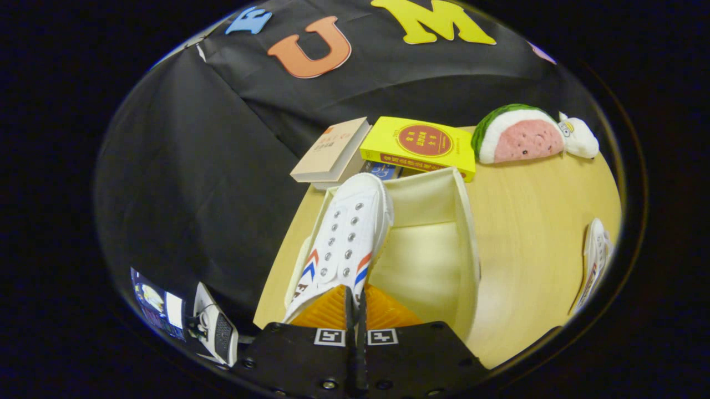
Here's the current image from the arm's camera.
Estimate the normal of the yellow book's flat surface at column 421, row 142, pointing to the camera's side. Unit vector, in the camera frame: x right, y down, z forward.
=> [-0.17, -0.49, -0.86]
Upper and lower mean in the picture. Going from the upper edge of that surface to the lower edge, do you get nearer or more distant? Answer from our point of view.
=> Nearer
